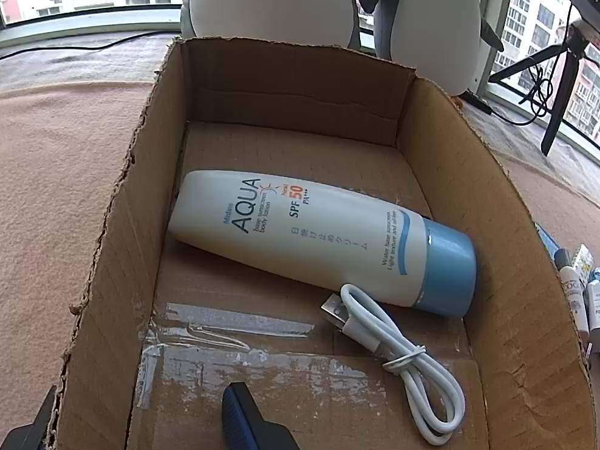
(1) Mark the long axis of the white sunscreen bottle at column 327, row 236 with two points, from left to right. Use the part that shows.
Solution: column 172, row 201 and column 476, row 284
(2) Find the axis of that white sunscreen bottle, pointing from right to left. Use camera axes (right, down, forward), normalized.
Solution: x=-0.97, y=-0.23, z=-0.01
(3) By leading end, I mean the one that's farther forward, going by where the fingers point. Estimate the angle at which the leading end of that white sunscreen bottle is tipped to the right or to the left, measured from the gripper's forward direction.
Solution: 66 degrees left
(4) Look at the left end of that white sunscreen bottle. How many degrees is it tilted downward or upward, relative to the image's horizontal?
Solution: 15 degrees up
